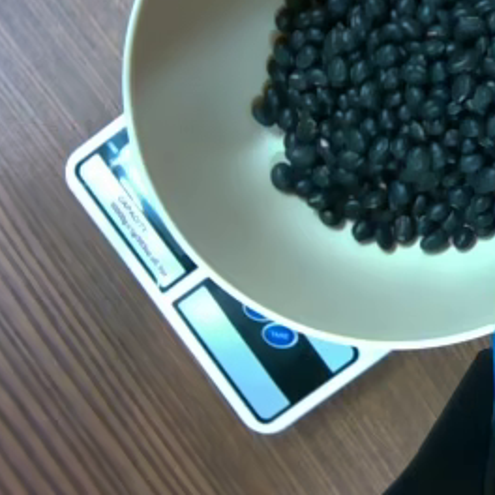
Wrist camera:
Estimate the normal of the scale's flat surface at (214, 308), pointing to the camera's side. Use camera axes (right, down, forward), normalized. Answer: [-0.44, 0.17, -0.88]
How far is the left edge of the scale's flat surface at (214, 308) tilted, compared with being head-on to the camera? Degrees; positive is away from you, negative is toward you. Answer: 29
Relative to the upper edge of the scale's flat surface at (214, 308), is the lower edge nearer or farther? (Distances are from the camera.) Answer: Farther
